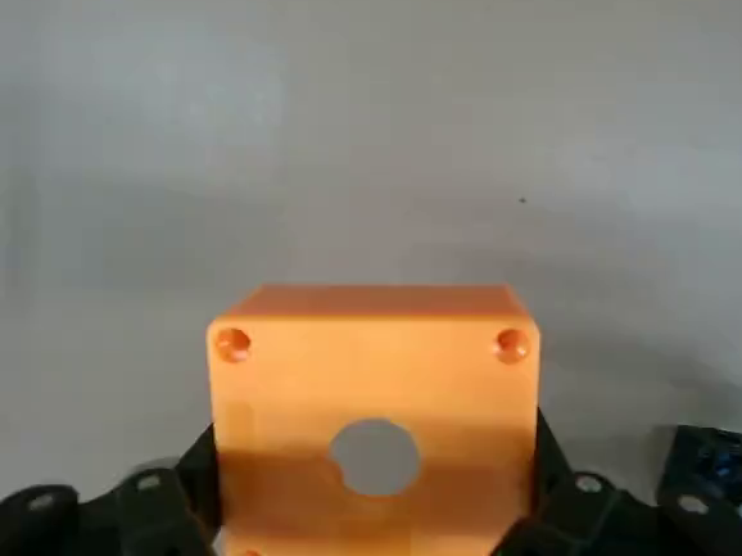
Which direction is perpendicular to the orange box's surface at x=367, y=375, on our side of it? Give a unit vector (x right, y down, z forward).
(-0.09, 0.15, -0.98)
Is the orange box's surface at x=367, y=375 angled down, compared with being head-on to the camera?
yep
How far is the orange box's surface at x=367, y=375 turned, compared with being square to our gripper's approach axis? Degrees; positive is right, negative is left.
1
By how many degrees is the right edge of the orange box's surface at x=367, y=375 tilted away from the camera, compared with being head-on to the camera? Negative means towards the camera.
-6
